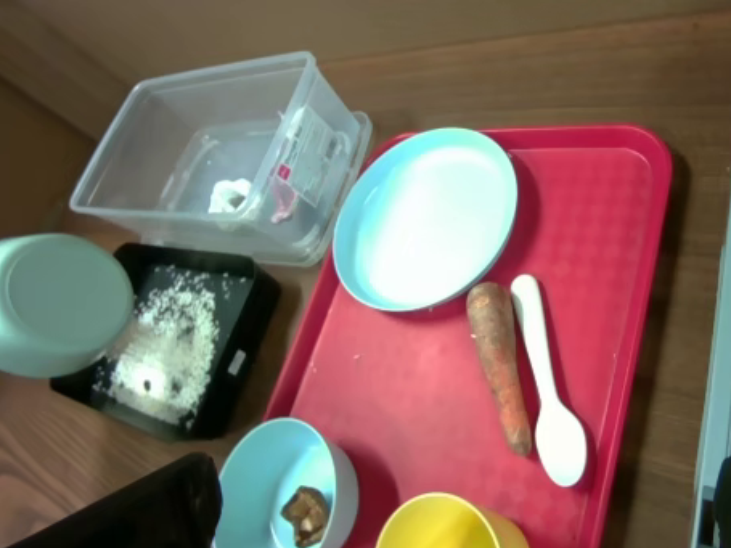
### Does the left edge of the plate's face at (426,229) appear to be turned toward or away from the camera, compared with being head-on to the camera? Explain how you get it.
Normal (right, down, forward): (-0.56, -0.39, -0.73)
Result: away from the camera

